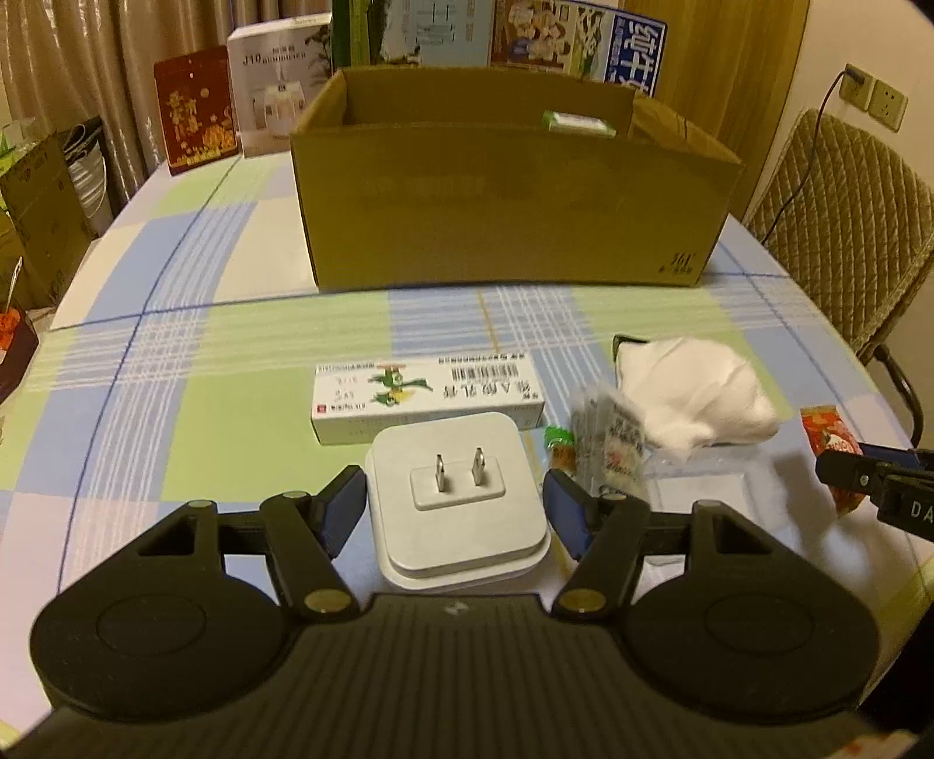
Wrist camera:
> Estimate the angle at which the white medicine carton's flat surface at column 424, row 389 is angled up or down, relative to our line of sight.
Up by 38 degrees.
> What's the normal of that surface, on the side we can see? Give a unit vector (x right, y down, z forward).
[0.08, -0.63, -0.77]
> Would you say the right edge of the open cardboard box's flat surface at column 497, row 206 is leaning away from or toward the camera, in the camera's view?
Away.
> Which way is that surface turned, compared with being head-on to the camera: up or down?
Down.
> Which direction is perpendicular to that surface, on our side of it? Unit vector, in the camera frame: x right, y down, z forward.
[0.11, 0.79, -0.60]
